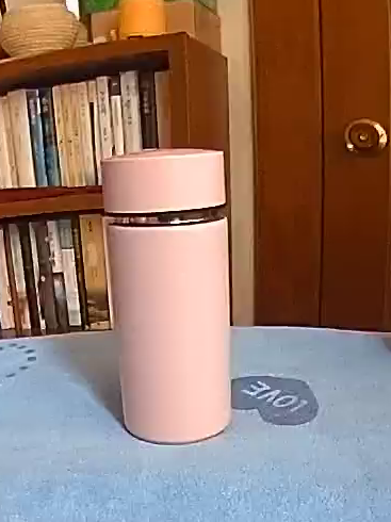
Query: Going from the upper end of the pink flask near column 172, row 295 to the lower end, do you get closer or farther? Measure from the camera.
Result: Farther
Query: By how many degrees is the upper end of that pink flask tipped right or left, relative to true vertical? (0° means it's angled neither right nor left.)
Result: 1° left
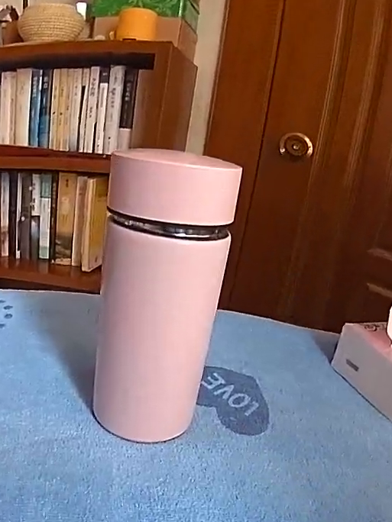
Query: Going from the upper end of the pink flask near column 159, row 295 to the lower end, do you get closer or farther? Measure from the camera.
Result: Farther
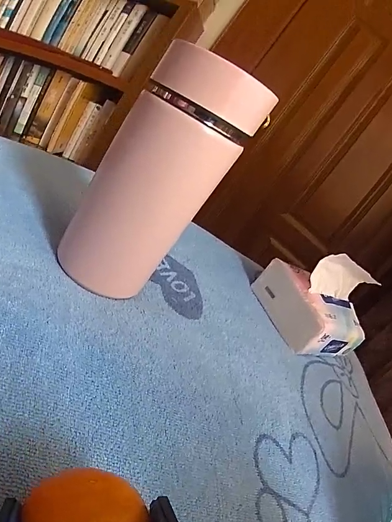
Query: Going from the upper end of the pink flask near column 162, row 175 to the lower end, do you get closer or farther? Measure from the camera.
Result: Farther
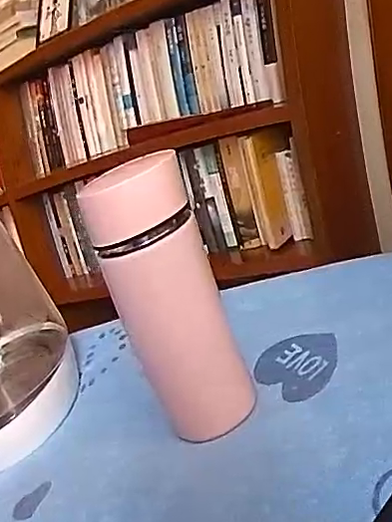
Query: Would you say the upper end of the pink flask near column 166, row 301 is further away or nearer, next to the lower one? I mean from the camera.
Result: Nearer
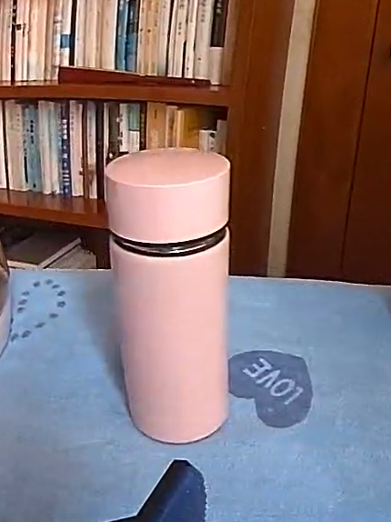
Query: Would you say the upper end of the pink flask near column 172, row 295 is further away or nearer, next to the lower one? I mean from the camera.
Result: Nearer
